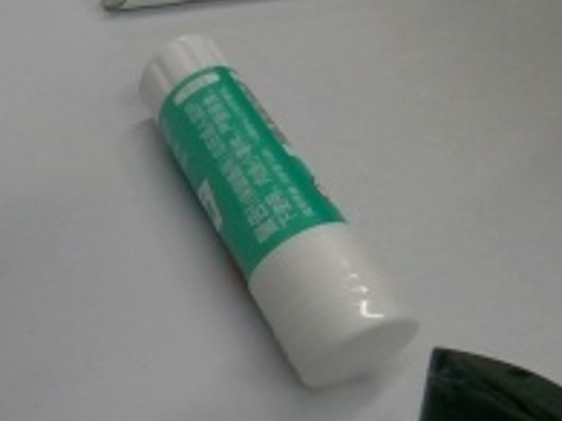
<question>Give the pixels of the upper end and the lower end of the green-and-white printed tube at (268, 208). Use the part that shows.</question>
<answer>(165, 46) and (369, 370)</answer>
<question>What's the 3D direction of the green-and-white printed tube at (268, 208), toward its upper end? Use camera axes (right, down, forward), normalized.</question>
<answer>x=-0.47, y=-0.73, z=0.50</answer>
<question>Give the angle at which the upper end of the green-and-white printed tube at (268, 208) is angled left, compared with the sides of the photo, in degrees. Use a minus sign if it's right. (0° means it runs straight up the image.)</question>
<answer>32</answer>
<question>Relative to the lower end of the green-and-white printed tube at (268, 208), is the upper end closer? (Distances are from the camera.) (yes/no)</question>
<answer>no</answer>
